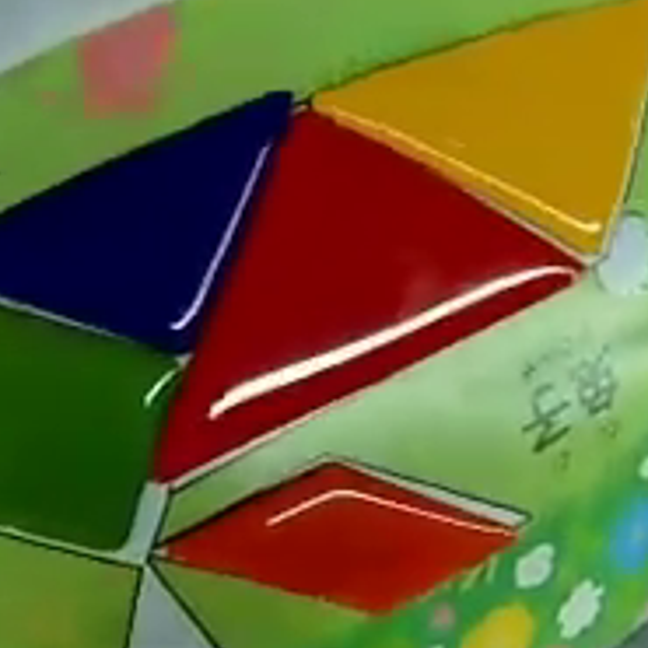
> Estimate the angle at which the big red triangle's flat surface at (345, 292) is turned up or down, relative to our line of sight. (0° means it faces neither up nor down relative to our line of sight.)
Down by 4 degrees.
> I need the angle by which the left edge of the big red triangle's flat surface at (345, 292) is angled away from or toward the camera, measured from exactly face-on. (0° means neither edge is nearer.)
Toward the camera by 22 degrees.
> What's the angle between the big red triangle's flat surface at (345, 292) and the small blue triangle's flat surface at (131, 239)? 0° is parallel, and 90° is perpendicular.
0 degrees.
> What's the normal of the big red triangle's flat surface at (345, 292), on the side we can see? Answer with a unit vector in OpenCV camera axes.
[0.35, 0.11, -0.93]
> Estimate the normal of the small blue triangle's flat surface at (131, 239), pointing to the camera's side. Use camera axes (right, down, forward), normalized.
[0.35, 0.10, -0.93]
